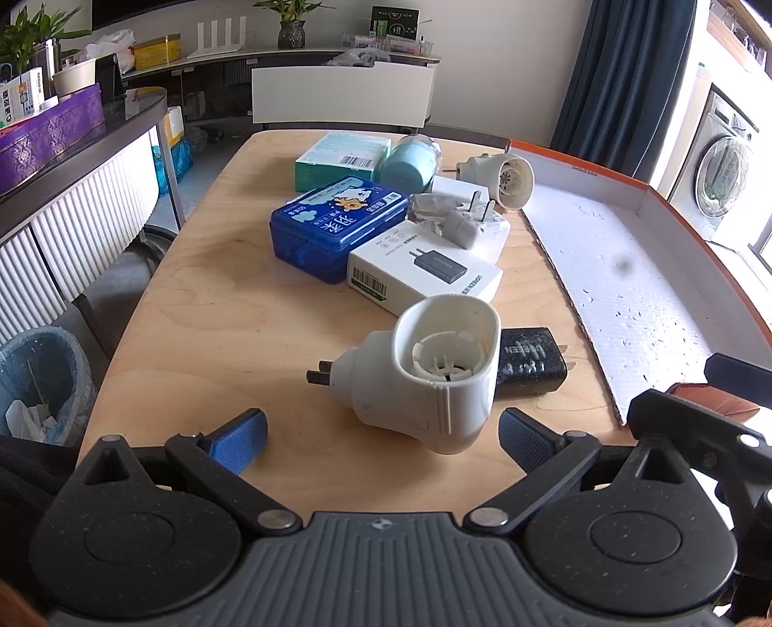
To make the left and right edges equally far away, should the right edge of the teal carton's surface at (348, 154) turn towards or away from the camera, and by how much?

Turn it towards the camera by 1 degree.

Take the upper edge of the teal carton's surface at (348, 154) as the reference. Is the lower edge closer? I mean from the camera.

Yep.

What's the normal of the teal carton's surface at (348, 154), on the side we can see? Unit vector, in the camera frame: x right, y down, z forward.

[0.06, -0.71, -0.71]

